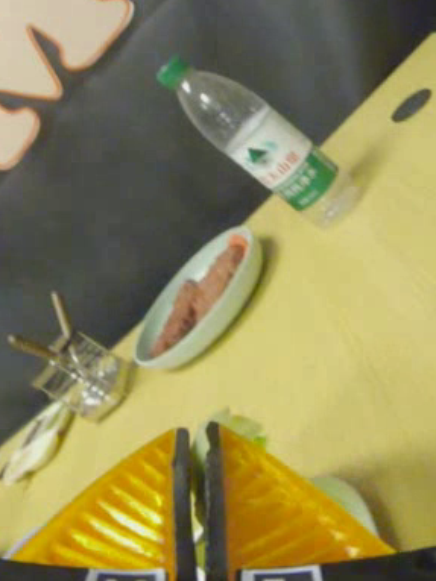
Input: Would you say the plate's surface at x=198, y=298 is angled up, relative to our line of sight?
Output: yes
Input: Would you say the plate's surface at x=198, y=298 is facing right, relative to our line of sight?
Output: no
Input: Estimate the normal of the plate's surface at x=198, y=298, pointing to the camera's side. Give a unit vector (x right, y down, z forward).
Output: (-0.79, -0.52, -0.31)
